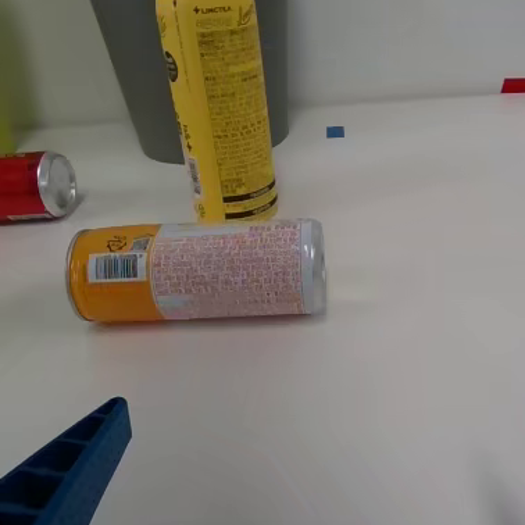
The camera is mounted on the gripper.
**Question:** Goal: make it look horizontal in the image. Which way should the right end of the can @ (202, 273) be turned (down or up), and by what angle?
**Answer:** 0 degrees

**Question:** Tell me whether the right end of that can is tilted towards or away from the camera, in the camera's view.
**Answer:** Towards the camera

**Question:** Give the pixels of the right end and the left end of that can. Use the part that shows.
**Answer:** (325, 273) and (66, 274)

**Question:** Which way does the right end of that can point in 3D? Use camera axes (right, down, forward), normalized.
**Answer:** [0.99, 0.00, -0.16]

